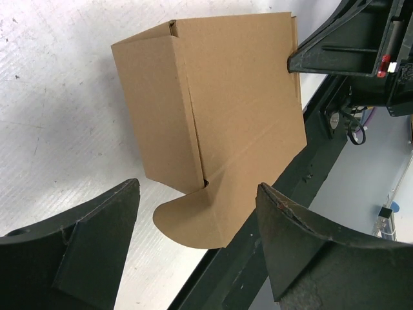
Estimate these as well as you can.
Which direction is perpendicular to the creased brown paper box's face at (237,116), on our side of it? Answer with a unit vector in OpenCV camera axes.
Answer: x=0.79, y=0.04, z=-0.61
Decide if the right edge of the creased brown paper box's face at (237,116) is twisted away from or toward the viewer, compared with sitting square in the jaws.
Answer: Away from the viewer.
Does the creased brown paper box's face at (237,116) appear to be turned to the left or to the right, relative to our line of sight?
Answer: To the right.
